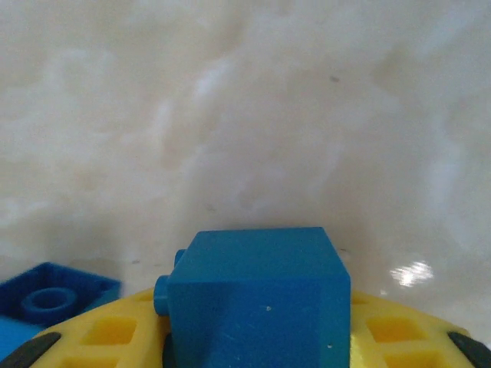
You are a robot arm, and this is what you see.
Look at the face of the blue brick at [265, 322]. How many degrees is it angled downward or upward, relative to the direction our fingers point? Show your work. Normal (right, down, forward): [-0.02, 0.09, -1.00]
Fingers: [0.00, -0.43, 0.91]
Result: up by 20 deg
